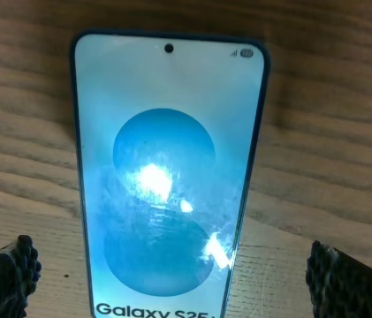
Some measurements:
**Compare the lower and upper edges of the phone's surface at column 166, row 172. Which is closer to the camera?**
upper

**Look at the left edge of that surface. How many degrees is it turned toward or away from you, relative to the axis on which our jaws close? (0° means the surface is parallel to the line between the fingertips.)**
away by 3 degrees

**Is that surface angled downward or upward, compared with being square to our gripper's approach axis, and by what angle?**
up by 3 degrees

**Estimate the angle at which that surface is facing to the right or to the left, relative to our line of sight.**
left by 5 degrees

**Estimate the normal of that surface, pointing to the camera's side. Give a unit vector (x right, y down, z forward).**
[-0.01, 0.39, -0.92]

